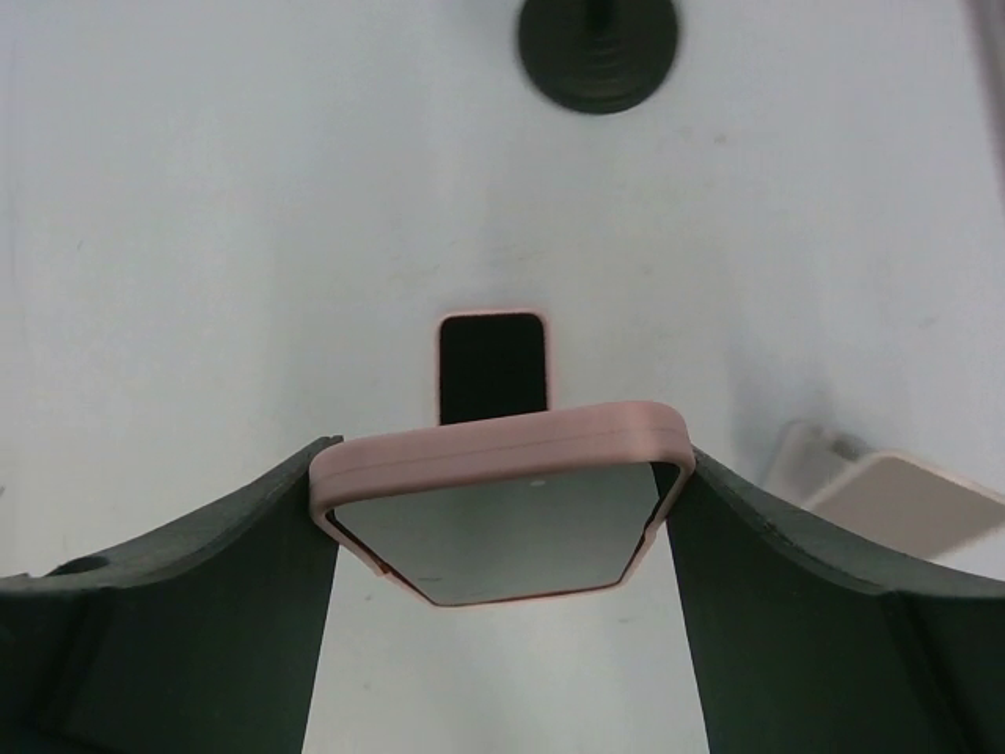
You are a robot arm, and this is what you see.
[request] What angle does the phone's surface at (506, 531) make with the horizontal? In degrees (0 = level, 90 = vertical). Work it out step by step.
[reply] Normal (right, down, forward): (0.09, 0.87, -0.49)
Up: (-0.07, -0.14, -0.99)
Result: 69 deg
